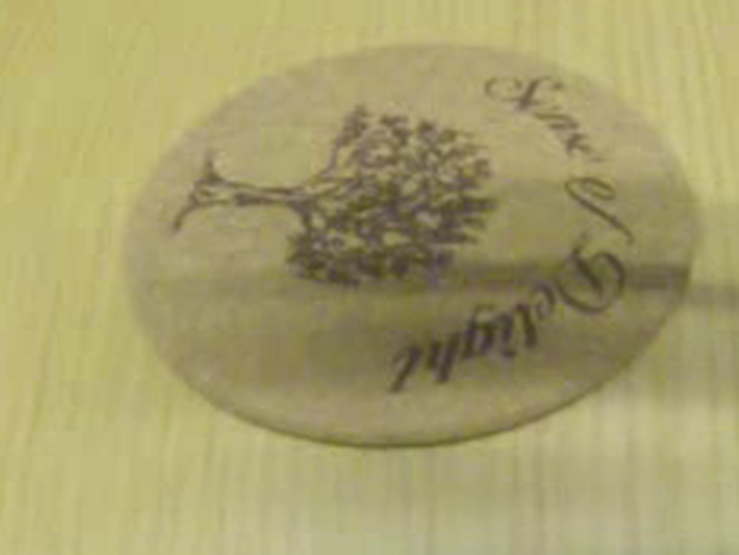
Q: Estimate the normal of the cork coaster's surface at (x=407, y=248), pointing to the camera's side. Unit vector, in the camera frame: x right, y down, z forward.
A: x=-0.03, y=-0.52, z=-0.85
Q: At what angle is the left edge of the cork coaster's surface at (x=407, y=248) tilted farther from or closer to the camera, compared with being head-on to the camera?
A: 0°
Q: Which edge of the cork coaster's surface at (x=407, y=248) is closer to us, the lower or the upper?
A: lower
